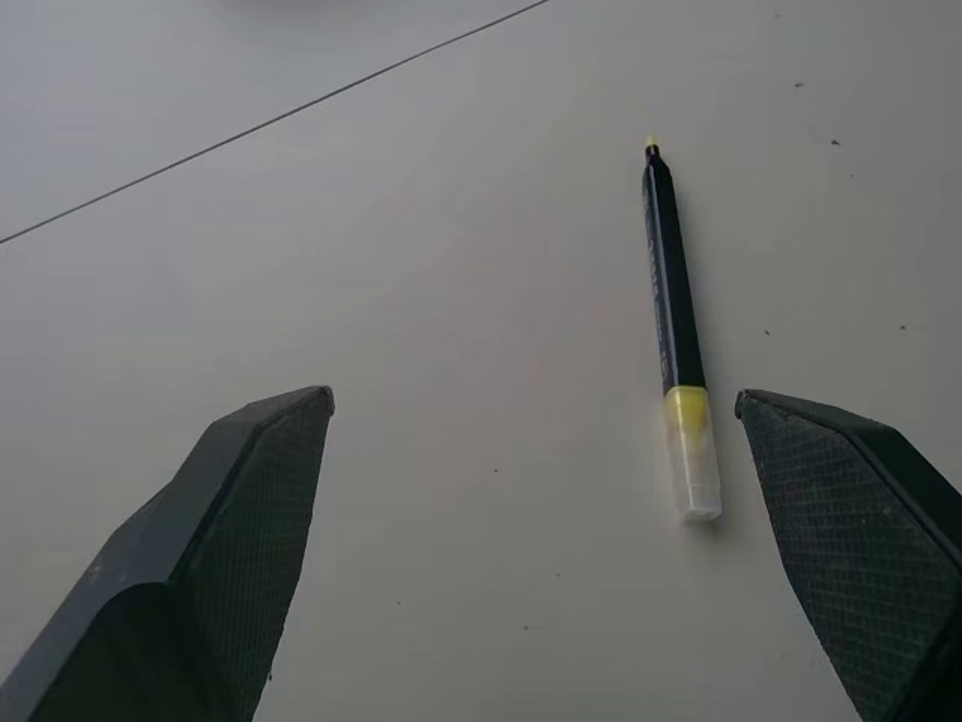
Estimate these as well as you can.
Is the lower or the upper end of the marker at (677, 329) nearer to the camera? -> Lower
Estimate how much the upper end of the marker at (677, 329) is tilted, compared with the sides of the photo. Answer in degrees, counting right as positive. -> -8
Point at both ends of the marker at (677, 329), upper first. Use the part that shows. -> (650, 137) and (701, 520)
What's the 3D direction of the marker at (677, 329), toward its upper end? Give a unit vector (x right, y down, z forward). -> [0.03, -0.89, 0.45]
